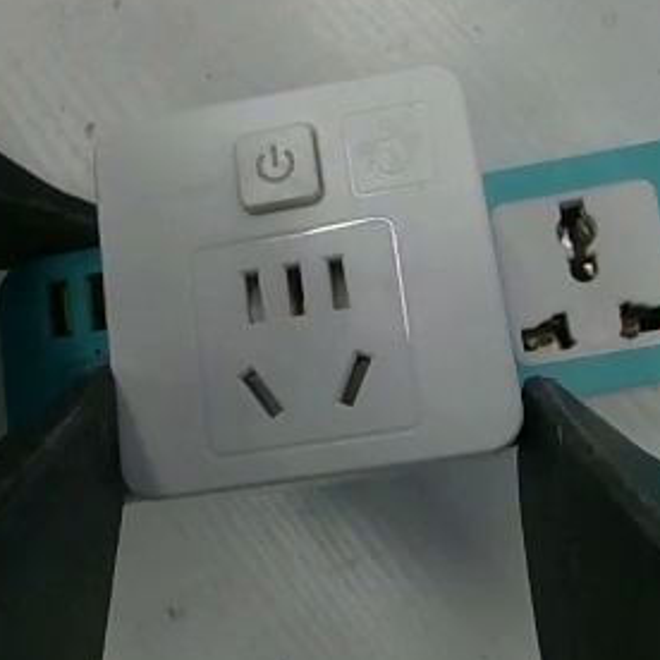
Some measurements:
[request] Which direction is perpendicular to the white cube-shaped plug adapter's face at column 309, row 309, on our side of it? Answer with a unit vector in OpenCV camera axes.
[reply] (-0.13, -0.16, -0.98)
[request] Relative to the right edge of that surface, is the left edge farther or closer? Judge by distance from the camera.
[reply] Farther
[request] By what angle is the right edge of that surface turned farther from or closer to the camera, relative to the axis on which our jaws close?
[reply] 7° closer to the camera
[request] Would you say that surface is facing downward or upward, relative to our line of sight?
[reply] Upward
